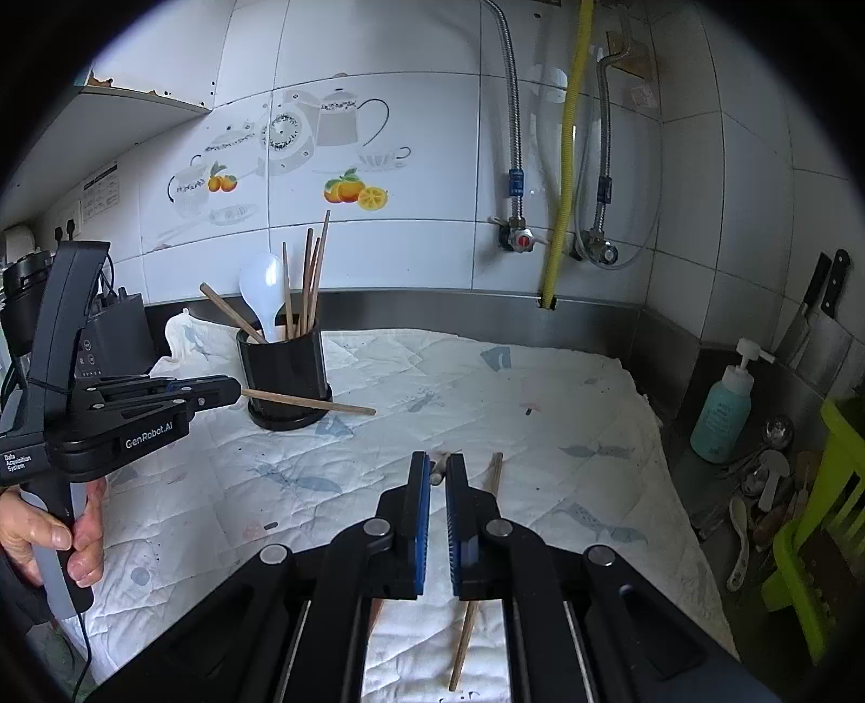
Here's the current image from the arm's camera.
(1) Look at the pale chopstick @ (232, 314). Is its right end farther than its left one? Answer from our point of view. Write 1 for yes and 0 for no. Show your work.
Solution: Ends: right (265, 344); left (201, 284)
Axis, left to right (right, down, forward): [0.02, 0.37, 0.93]
Result: 1
